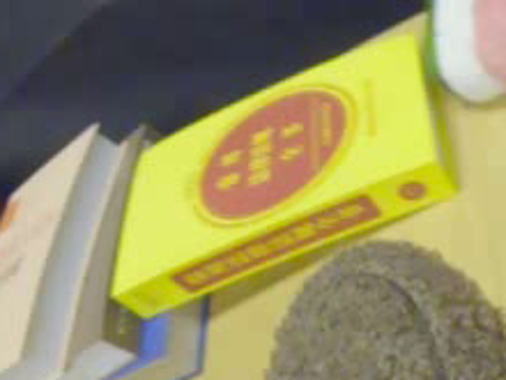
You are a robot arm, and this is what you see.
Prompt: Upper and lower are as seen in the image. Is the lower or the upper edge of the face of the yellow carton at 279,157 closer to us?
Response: The lower edge

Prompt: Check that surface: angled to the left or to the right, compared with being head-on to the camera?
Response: To the left

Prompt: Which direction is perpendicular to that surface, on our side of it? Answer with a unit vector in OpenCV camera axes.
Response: (-0.56, -0.58, -0.59)

